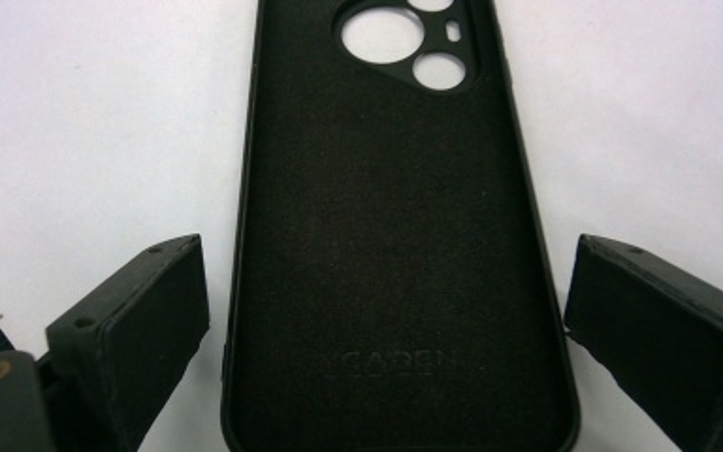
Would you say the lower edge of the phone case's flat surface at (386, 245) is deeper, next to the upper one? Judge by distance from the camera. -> No
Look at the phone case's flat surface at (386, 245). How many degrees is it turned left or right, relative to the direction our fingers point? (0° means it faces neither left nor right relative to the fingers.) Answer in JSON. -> {"direction": "left", "degrees": 3}
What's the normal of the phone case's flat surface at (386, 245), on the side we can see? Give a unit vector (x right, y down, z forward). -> (0.00, -0.37, -0.93)
